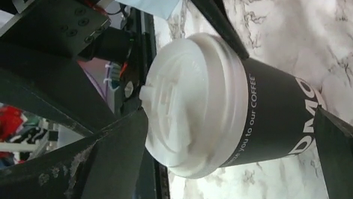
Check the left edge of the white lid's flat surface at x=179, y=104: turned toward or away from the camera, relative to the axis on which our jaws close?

Away from the camera

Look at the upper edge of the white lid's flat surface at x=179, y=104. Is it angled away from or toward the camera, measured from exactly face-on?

Away from the camera

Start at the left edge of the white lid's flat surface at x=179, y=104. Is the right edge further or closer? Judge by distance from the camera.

Closer

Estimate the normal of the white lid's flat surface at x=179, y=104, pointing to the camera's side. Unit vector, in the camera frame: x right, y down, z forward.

x=-0.84, y=-0.13, z=-0.52

